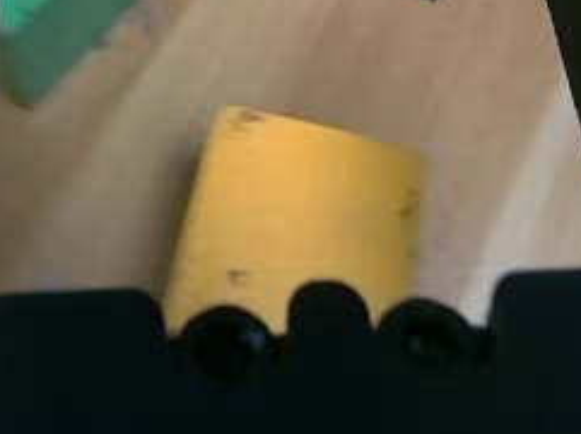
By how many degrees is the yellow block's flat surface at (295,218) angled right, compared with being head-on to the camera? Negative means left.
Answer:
8
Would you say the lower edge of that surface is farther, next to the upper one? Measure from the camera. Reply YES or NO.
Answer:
NO
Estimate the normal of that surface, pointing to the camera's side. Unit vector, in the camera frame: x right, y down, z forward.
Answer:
(0.14, -0.26, -0.96)
